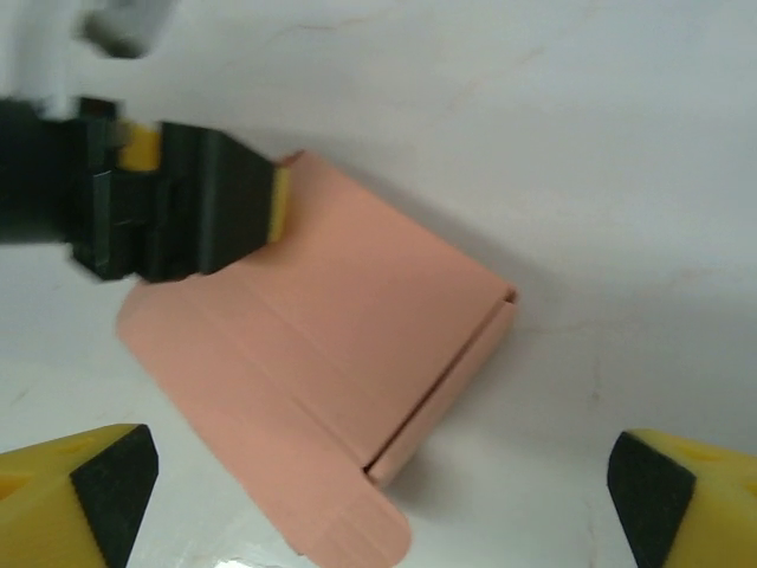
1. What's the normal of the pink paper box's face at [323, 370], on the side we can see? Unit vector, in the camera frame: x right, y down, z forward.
x=-0.15, y=-0.33, z=-0.93
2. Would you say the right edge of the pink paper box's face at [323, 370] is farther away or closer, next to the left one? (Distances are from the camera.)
closer
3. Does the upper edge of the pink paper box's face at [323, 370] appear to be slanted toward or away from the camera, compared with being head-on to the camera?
away from the camera
